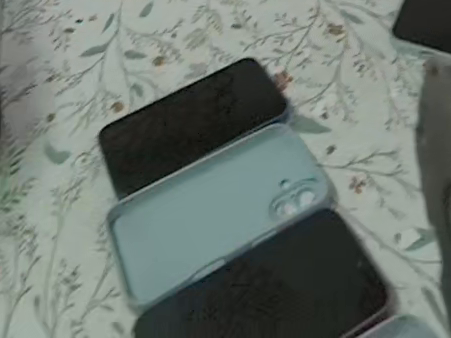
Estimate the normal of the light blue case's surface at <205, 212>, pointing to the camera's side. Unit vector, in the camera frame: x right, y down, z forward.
x=-0.13, y=-0.68, z=-0.72
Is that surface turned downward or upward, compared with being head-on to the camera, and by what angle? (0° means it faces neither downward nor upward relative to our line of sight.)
41° upward
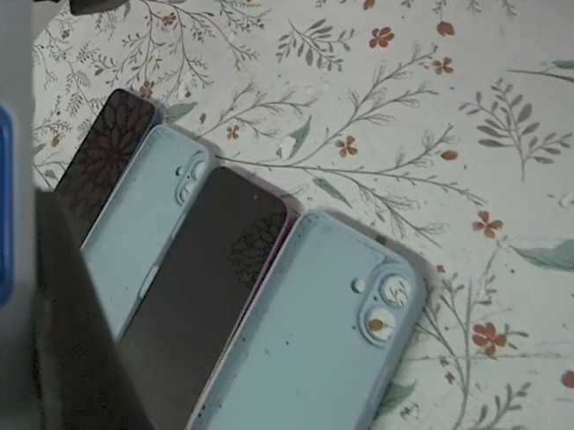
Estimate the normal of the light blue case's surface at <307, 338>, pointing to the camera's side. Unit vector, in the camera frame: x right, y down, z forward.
x=-0.49, y=-0.42, z=-0.76
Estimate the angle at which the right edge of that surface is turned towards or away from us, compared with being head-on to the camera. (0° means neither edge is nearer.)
30° towards us
